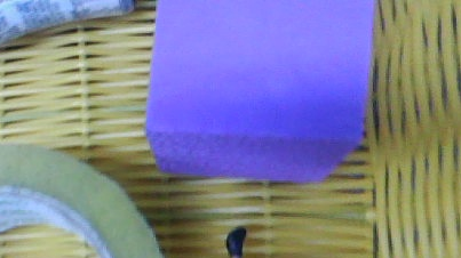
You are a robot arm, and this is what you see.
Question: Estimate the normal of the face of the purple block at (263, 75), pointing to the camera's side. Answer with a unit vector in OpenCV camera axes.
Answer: [0.06, -0.30, -0.95]

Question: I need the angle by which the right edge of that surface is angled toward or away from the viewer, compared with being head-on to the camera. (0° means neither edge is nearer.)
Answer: 7° away from the viewer.

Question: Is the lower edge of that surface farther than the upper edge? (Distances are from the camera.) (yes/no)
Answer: No.

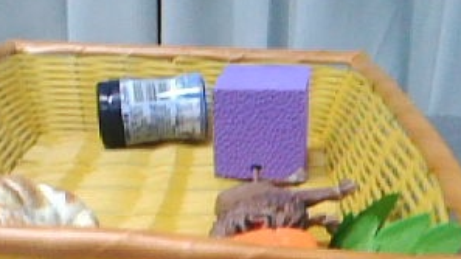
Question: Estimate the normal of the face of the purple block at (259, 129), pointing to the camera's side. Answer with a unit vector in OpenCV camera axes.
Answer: [-0.12, 0.31, -0.95]

